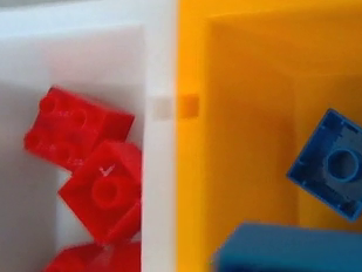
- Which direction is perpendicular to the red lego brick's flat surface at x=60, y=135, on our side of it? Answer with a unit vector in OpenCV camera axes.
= x=-0.47, y=-0.04, z=-0.88
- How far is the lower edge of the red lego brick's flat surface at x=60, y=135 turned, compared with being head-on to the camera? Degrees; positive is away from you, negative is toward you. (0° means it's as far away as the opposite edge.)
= -3
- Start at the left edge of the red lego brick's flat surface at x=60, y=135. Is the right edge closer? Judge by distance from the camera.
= yes
